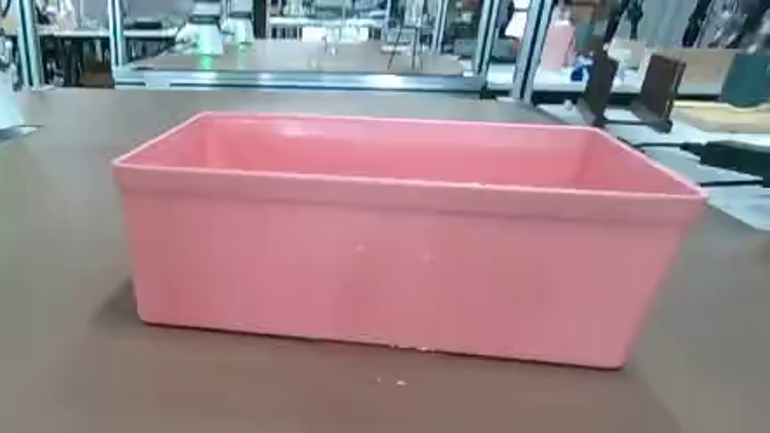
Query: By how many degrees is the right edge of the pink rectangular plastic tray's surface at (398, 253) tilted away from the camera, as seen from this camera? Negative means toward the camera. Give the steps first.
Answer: Normal (right, down, forward): x=-0.01, y=0.34, z=-0.94
Result: 0
